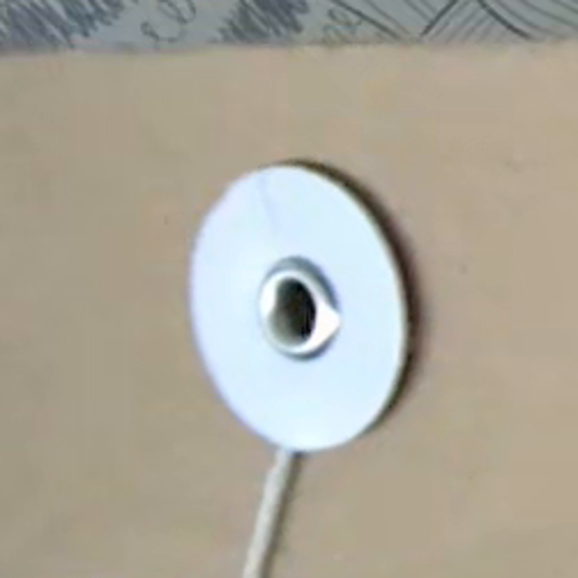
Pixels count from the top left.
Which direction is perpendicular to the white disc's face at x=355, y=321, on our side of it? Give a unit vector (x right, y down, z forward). [-0.75, 0.20, -0.63]
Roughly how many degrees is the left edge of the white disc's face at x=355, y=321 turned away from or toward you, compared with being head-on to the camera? 48° away from me
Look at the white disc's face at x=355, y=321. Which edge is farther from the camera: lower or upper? The lower edge
